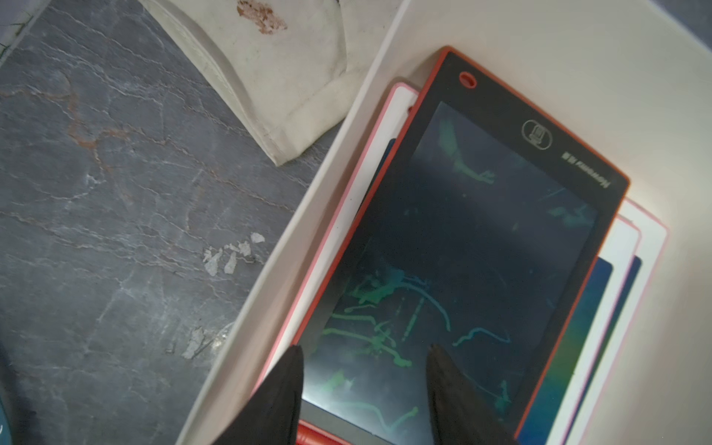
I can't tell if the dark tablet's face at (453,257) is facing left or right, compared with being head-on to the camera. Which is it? Right
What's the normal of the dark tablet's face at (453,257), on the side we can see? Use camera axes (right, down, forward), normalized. (0.10, 0.01, -0.99)
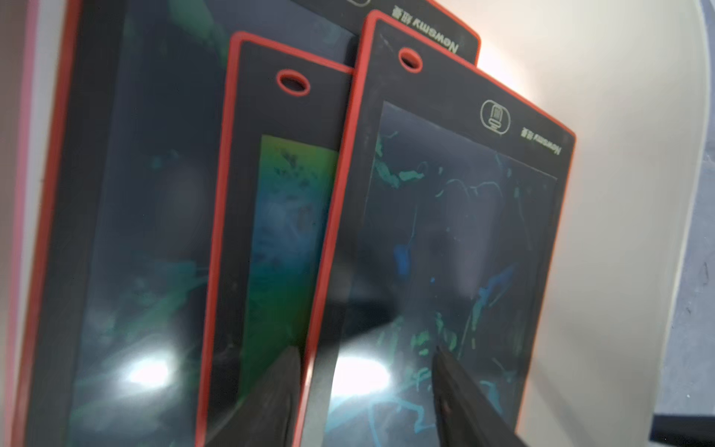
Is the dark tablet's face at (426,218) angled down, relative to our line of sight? Yep
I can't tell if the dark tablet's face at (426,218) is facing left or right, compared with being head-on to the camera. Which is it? Right
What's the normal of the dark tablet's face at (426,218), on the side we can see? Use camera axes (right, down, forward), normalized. (0.35, 0.18, -0.92)
